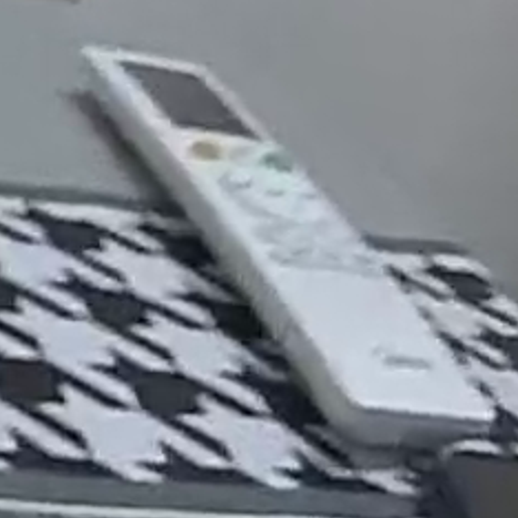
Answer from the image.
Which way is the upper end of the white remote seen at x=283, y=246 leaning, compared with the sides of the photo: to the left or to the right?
To the left

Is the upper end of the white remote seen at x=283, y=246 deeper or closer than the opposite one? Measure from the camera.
Deeper

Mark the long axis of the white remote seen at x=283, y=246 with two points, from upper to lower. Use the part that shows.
x=96, y=34 and x=452, y=471

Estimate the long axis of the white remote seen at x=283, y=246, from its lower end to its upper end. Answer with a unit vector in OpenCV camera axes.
x=-0.45, y=-0.53, z=0.72

